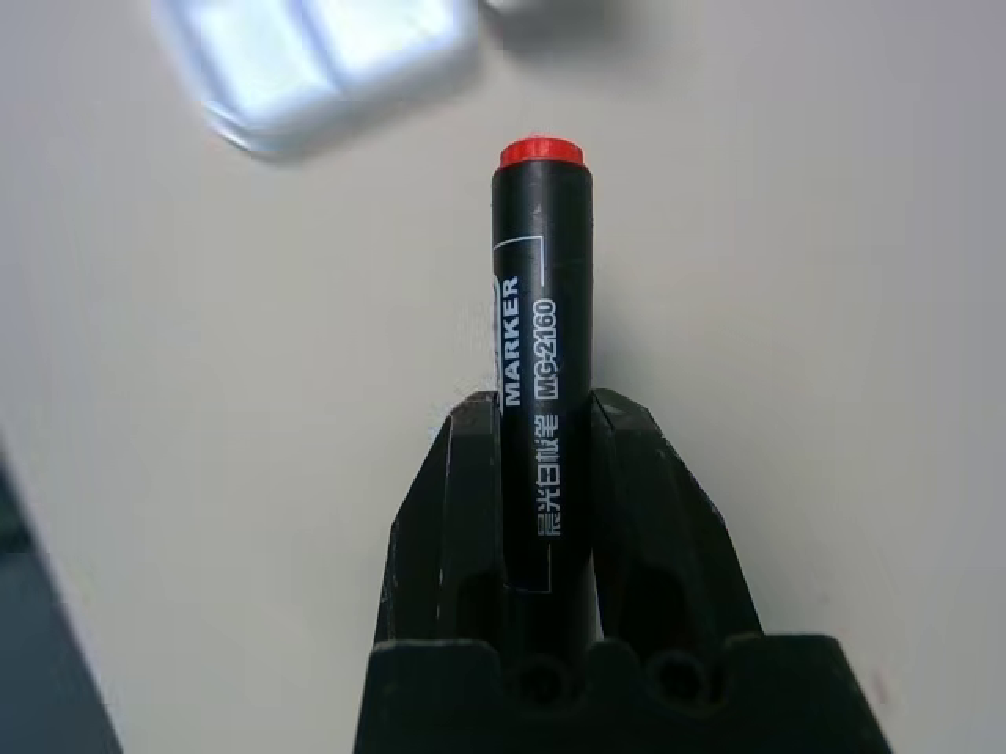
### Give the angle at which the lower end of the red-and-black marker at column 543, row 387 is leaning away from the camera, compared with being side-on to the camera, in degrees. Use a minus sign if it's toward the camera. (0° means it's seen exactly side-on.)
-1

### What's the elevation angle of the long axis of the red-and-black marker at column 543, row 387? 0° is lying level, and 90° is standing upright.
4°

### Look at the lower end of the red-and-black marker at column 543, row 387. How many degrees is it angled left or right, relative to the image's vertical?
1° right

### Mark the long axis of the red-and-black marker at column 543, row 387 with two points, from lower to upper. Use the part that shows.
column 547, row 641 and column 539, row 137

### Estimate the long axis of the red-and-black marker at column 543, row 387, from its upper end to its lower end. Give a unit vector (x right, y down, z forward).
[0.02, 1.00, -0.03]

